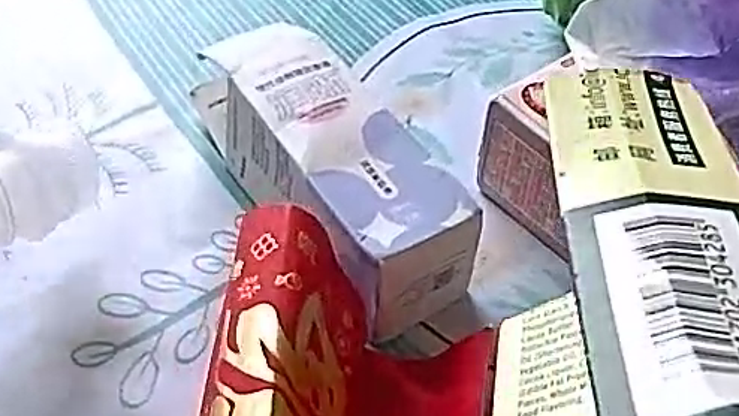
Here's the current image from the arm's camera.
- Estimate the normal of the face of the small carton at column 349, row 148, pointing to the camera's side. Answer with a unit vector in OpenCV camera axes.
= x=0.07, y=-0.67, z=-0.74
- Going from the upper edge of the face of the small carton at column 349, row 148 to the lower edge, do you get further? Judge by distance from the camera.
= Nope
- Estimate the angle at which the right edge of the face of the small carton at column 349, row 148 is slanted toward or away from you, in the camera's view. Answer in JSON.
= {"direction": "away", "degrees": 5}
